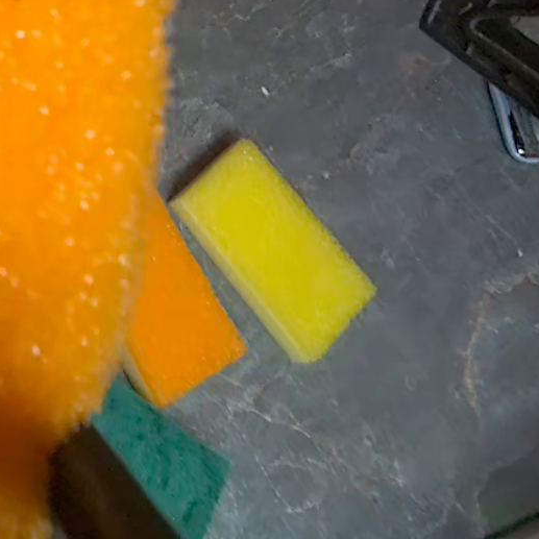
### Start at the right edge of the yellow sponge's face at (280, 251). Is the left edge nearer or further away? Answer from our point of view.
Nearer.

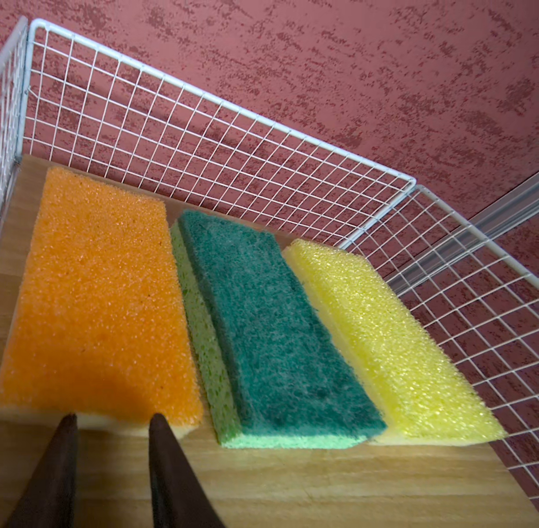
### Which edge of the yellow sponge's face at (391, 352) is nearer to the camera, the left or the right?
Left.

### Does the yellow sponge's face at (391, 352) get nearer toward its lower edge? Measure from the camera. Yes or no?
Yes.

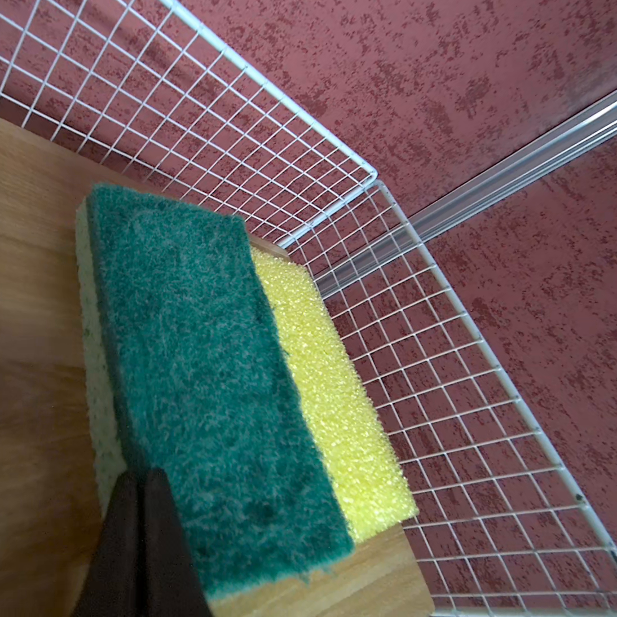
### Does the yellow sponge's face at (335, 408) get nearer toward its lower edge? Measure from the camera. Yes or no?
Yes.

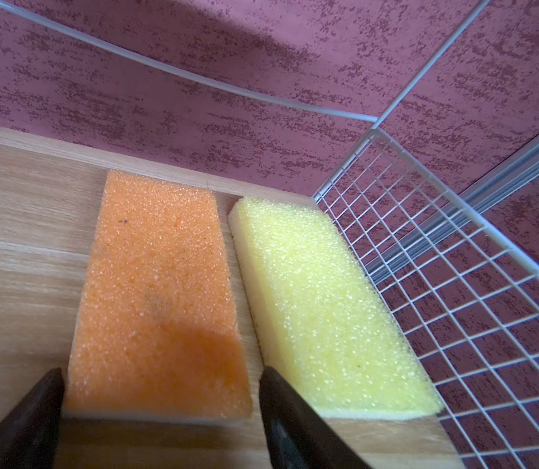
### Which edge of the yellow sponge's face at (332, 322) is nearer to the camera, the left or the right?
Left.

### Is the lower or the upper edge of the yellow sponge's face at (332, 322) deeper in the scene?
Upper.

